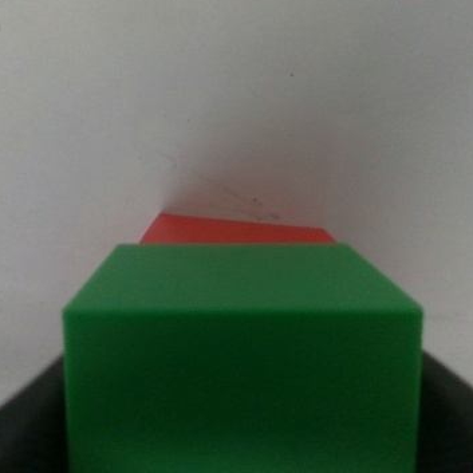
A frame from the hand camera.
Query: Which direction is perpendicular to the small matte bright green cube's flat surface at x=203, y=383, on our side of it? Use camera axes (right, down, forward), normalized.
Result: [0.10, 0.11, -0.99]
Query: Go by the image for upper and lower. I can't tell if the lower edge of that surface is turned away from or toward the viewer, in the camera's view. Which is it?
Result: away
